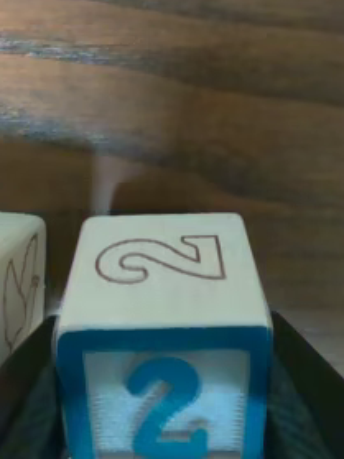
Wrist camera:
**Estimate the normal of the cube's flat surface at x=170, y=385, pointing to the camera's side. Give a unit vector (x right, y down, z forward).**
[0.07, 0.46, -0.88]

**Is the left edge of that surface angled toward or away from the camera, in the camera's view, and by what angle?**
toward the camera by 5 degrees

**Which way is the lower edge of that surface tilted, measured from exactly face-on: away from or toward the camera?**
away from the camera

